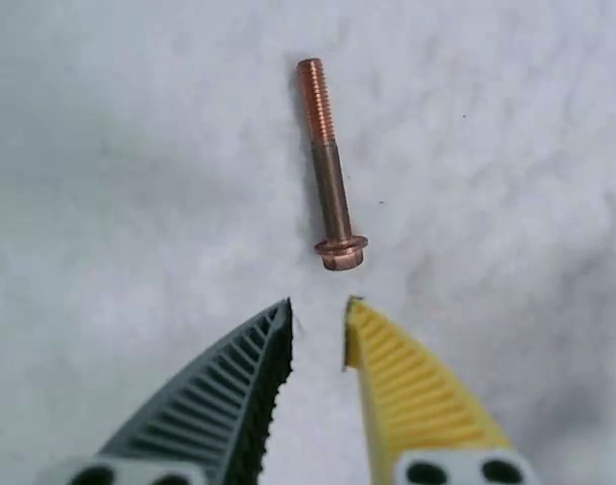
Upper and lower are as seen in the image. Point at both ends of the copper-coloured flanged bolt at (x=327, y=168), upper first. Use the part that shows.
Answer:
(x=306, y=59) and (x=346, y=270)
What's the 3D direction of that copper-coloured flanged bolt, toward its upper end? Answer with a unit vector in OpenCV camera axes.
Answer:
(-0.20, -0.96, -0.20)
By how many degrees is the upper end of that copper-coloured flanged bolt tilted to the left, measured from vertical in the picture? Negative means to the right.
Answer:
11
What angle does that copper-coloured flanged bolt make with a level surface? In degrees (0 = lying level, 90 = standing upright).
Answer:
4 degrees.
